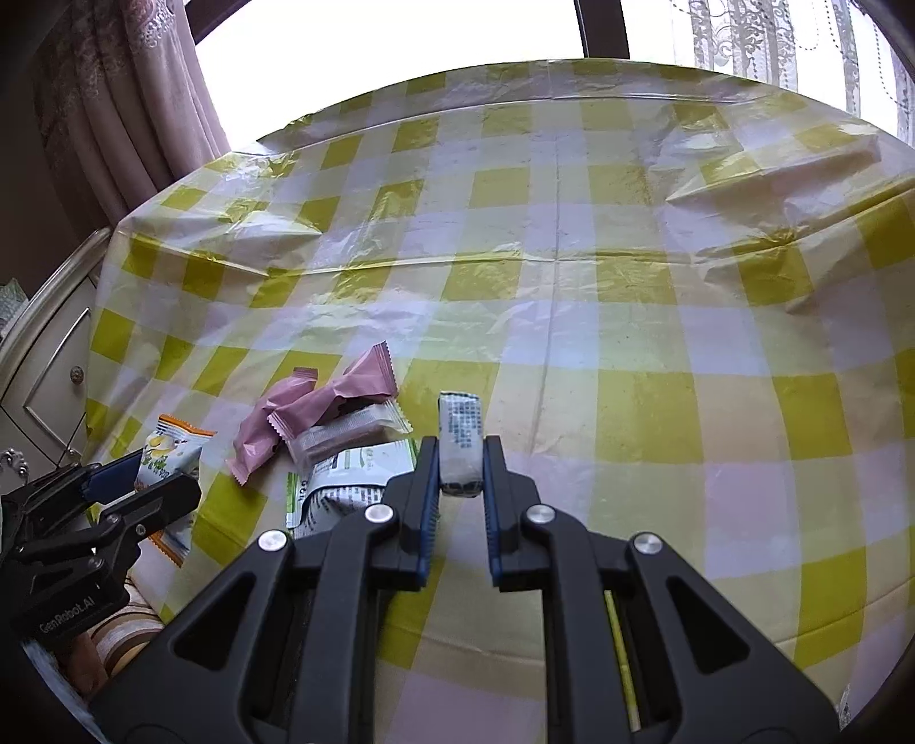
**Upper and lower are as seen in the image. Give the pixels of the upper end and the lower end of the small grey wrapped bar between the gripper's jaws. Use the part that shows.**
460,390 and 460,497

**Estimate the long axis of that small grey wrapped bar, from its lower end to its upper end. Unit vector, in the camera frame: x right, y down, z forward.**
x=0.01, y=-0.84, z=0.54

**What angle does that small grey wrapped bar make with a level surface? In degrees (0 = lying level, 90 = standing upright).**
7 degrees

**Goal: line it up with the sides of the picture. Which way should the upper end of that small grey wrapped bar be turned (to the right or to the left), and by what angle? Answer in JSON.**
{"turn": "none", "degrees": 0}

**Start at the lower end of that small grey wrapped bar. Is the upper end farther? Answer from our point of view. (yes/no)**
Yes

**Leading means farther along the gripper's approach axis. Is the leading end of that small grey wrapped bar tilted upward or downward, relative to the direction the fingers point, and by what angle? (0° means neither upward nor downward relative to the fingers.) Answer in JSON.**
{"direction": "up", "degrees": 40}

